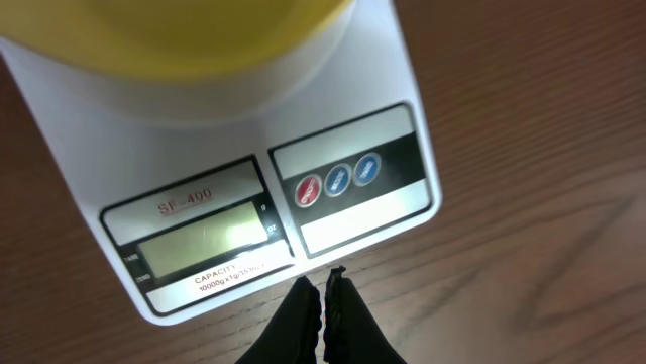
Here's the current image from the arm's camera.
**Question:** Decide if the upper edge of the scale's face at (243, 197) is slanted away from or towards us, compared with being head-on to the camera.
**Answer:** Towards.

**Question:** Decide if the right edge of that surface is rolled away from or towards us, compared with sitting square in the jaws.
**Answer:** Away.

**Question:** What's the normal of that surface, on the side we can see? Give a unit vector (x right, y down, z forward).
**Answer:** [0.20, 0.20, -0.96]

